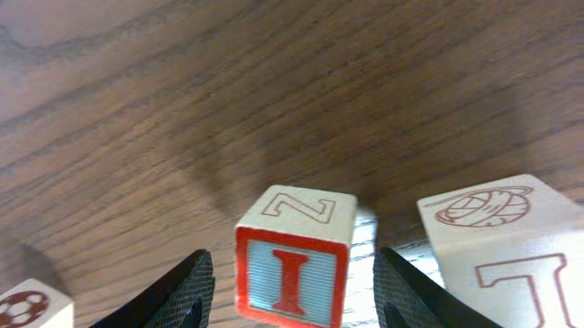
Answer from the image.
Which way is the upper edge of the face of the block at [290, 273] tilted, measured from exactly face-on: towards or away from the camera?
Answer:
Towards the camera.
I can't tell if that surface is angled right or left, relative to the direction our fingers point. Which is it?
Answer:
Left.
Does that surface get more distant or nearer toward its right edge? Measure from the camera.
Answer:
Nearer.
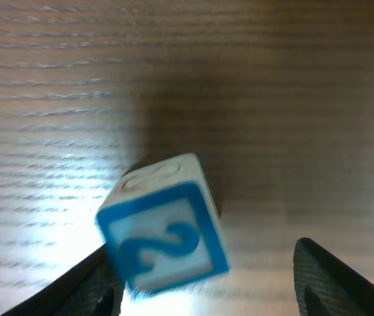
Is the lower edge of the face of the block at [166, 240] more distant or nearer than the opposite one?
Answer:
More distant.
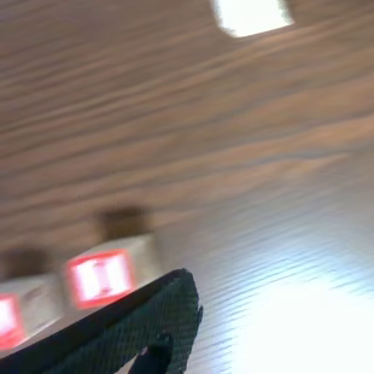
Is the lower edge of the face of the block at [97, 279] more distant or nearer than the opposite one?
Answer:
More distant.
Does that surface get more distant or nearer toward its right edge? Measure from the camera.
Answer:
Nearer.
